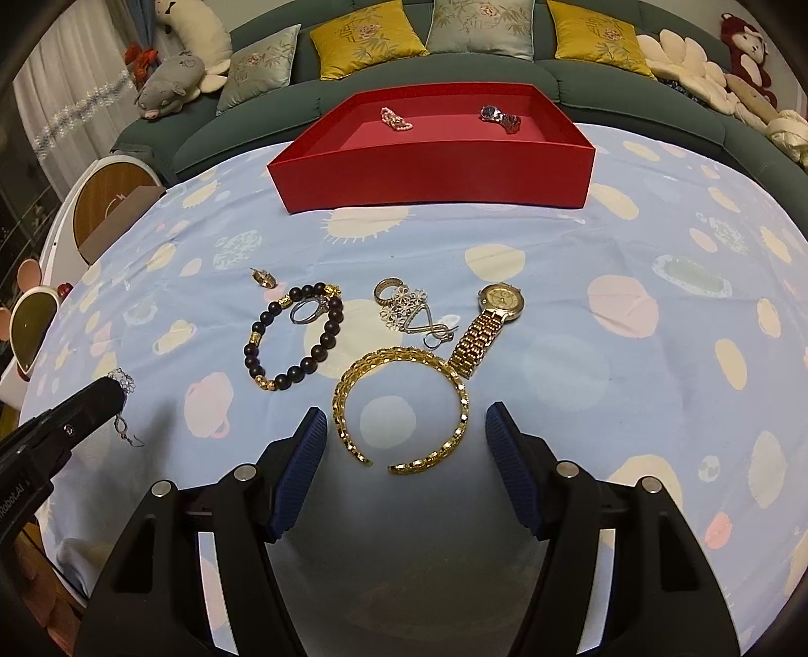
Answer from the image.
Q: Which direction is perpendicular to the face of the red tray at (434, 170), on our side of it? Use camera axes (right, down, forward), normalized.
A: (-0.17, 0.82, -0.54)
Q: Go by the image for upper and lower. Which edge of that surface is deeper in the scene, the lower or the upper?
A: Lower
